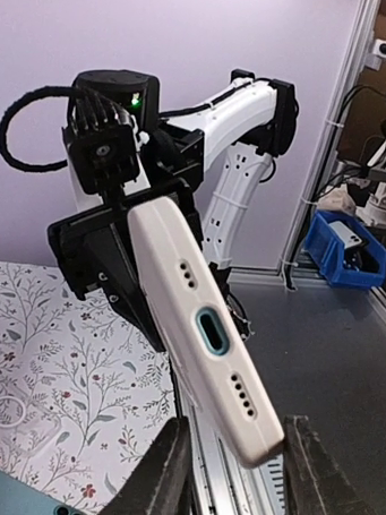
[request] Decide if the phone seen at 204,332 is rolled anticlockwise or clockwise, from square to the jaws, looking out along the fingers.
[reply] Anticlockwise.
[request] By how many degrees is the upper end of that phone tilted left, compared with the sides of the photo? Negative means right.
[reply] 26
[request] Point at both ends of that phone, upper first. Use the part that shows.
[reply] 145,202 and 270,459
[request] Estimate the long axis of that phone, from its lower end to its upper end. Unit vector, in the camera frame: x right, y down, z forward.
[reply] x=-0.42, y=-0.89, z=0.19
